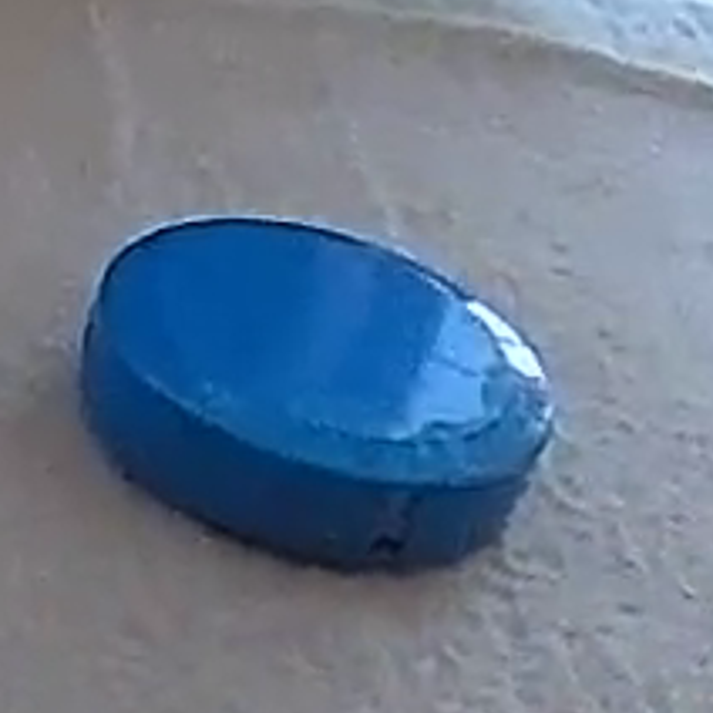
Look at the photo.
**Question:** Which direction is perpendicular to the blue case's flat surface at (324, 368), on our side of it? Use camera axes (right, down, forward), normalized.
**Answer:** [0.29, -0.80, -0.52]

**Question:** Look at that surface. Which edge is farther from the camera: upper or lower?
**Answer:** the upper edge

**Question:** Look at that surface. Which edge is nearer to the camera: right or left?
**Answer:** the left edge

